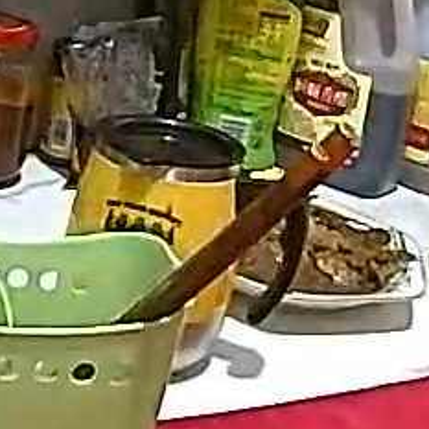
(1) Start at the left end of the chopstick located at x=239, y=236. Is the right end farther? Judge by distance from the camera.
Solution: No
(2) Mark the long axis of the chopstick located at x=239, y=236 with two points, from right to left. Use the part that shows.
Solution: x=347, y=135 and x=127, y=333
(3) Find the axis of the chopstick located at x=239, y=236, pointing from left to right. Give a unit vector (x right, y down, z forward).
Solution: x=0.61, y=-0.55, z=-0.57
